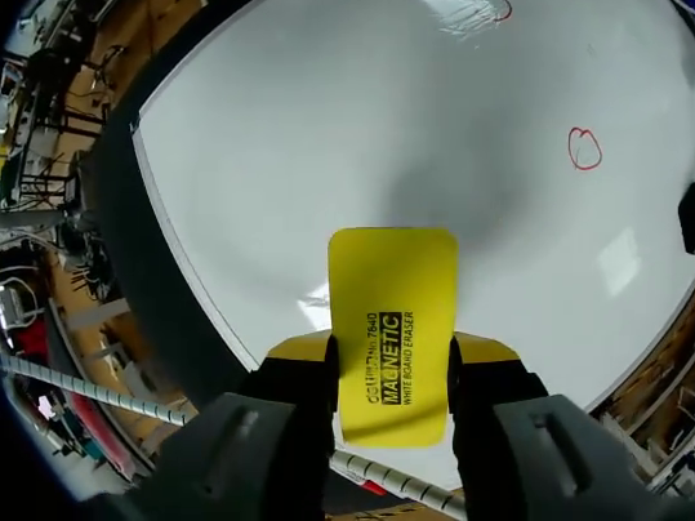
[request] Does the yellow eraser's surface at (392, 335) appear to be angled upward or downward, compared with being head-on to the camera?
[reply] down
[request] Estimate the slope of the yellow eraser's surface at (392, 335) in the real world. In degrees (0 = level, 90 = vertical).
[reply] 6°
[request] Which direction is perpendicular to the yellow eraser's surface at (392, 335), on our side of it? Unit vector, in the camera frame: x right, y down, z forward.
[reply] x=-0.19, y=0.10, z=-0.98
